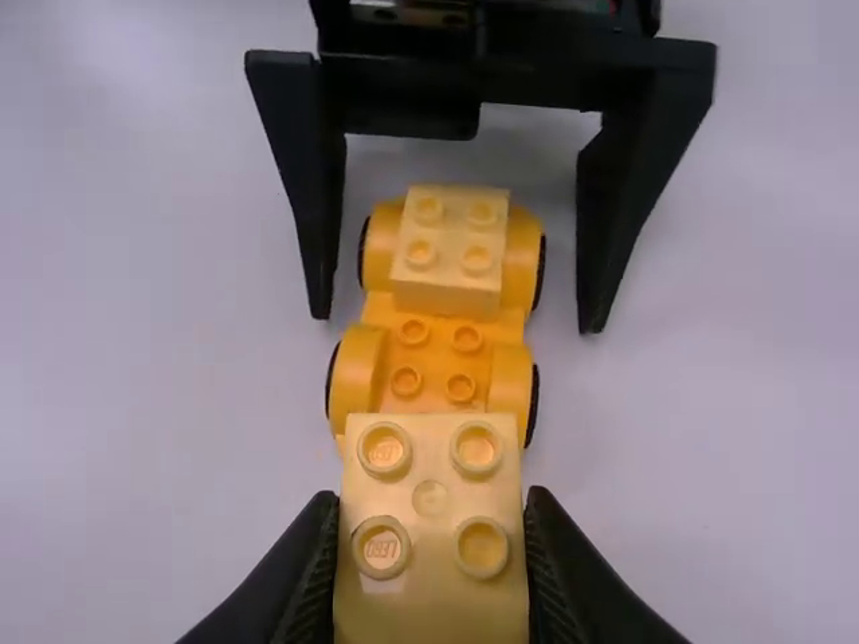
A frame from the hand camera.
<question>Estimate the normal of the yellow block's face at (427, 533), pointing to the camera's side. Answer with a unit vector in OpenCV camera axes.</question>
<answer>[-0.01, -0.45, -0.89]</answer>
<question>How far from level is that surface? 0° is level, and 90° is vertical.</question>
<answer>1 degree.</answer>
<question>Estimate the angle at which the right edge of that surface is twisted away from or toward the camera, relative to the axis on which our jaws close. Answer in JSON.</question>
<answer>{"direction": "away", "degrees": 1}</answer>
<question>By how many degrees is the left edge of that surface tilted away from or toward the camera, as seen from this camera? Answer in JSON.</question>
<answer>{"direction": "away", "degrees": 1}</answer>
